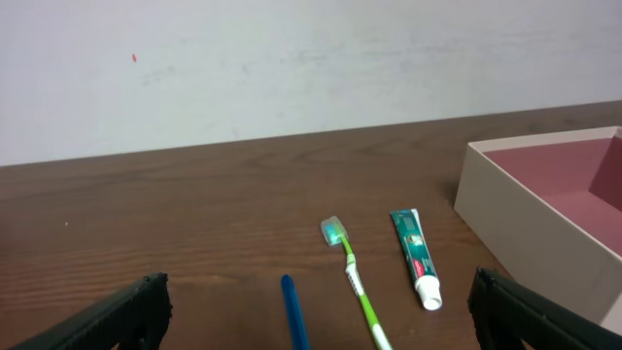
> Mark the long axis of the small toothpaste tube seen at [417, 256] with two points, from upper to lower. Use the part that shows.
[402, 208] and [434, 309]
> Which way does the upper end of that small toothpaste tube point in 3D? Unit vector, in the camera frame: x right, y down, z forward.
(0.06, -0.52, 0.85)
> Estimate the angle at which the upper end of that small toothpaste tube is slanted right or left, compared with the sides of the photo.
17° left
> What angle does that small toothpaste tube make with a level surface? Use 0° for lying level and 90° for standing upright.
0°
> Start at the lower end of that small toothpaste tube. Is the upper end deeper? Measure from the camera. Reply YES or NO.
YES
